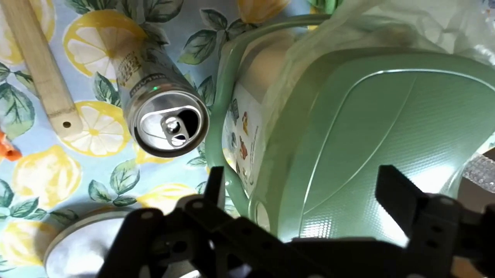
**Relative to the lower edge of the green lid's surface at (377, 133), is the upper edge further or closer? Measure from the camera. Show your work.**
Normal (right, down, forward): (0.26, 0.43, -0.87)
Result: Closer

